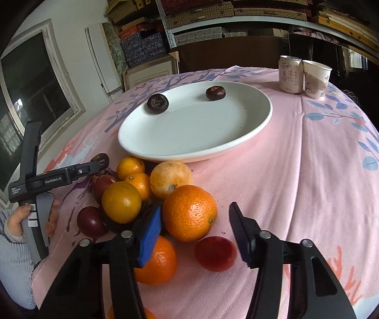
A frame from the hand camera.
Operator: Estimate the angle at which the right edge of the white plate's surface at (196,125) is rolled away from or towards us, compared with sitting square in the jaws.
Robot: 12° towards
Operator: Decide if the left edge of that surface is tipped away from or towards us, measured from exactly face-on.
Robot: away
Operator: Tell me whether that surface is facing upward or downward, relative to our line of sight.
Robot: up
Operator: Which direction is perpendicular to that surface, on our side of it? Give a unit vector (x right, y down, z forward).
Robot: [-0.24, -0.69, -0.68]
